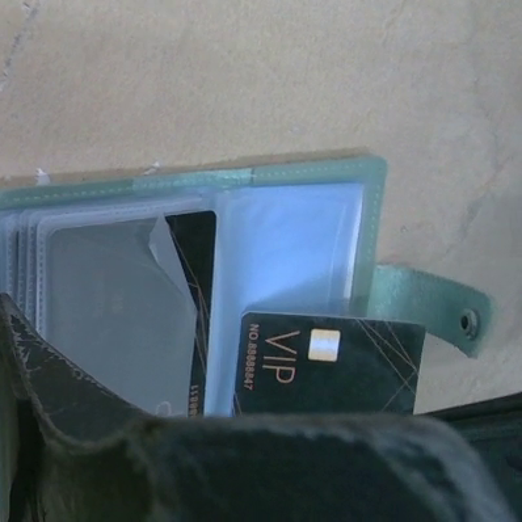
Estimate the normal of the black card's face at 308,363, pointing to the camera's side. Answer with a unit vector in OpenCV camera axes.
x=0.29, y=0.22, z=-0.93
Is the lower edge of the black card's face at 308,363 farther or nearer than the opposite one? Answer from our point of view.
Farther.
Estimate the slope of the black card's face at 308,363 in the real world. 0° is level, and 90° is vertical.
27°.
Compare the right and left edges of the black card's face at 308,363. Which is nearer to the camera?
The left edge.
